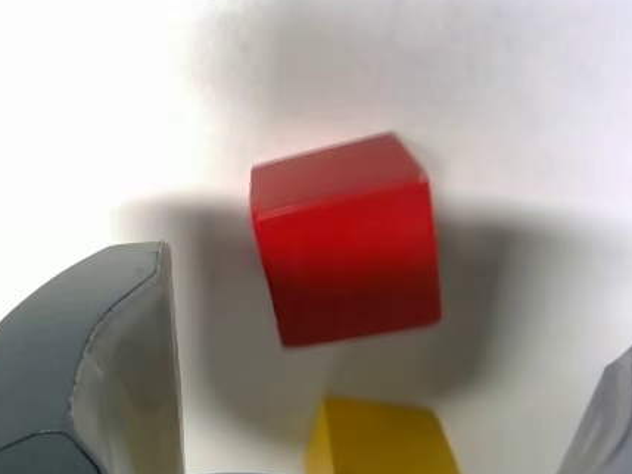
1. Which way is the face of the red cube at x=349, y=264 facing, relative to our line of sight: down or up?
Down
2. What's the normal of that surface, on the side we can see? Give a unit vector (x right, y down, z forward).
x=0.09, y=0.36, z=-0.93
